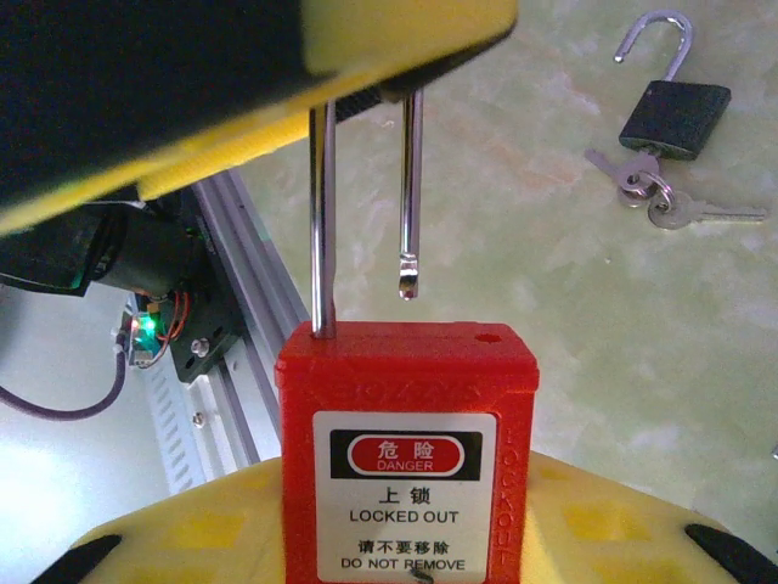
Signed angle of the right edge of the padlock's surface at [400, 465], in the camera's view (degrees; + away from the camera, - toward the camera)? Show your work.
Normal (right, down, forward): x=-0.02, y=0.17, z=-0.98
Result: 0
